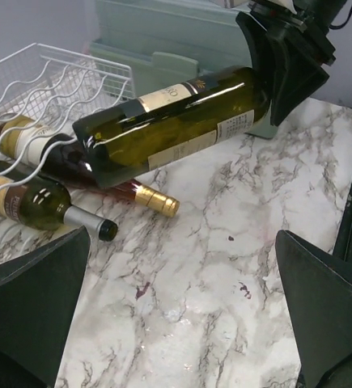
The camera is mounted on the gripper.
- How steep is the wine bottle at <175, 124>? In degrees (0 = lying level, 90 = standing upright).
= 6 degrees
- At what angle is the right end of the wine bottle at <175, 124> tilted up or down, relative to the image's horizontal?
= 22 degrees up
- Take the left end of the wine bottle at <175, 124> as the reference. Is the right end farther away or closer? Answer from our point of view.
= farther away
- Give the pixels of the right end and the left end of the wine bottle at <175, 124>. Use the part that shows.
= <265, 87> and <87, 160>
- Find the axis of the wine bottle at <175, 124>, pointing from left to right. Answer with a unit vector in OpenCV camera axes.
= x=0.88, y=-0.42, z=0.23
